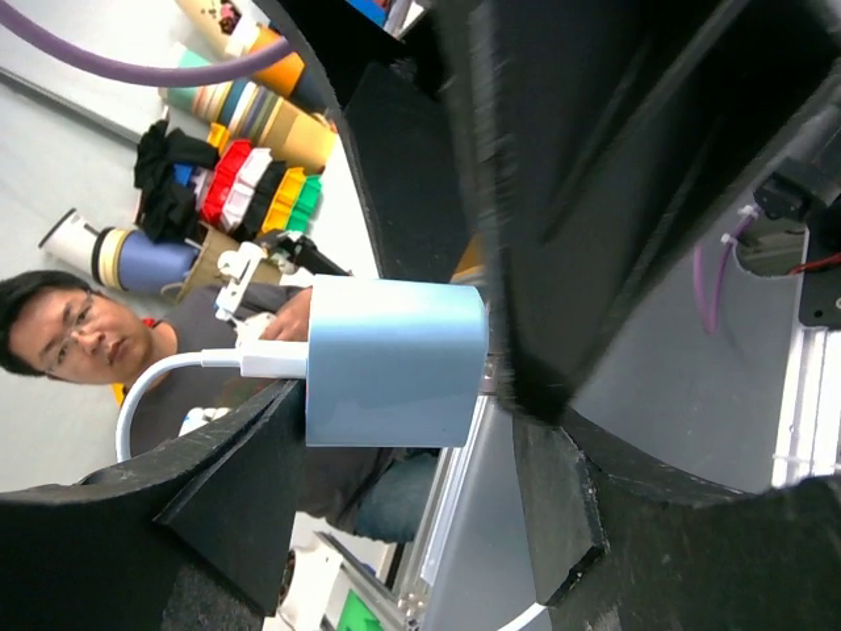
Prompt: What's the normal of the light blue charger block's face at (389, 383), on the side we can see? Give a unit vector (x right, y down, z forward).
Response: [0.08, 0.43, -0.90]

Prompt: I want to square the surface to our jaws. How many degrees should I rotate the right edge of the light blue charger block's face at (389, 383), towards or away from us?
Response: turn it 6° towards us

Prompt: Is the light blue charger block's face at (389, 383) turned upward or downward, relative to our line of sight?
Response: downward

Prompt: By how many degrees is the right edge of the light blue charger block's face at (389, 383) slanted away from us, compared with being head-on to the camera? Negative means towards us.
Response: 2

